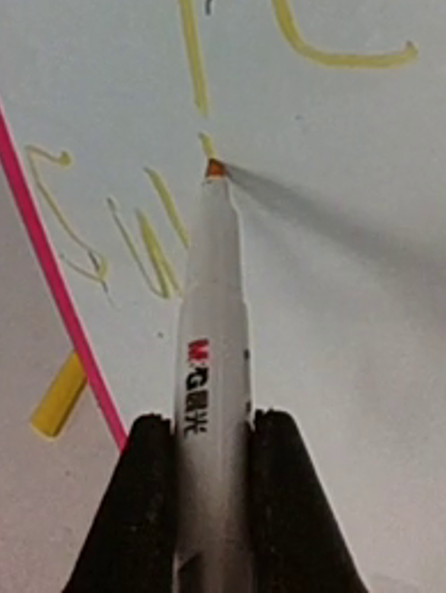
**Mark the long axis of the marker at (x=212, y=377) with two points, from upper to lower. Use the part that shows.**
(x=214, y=162) and (x=211, y=592)

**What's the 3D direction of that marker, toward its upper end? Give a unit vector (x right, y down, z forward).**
(-0.01, -0.67, 0.74)

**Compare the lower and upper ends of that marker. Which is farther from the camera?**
The upper end

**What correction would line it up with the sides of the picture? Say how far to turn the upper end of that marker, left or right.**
0 degrees

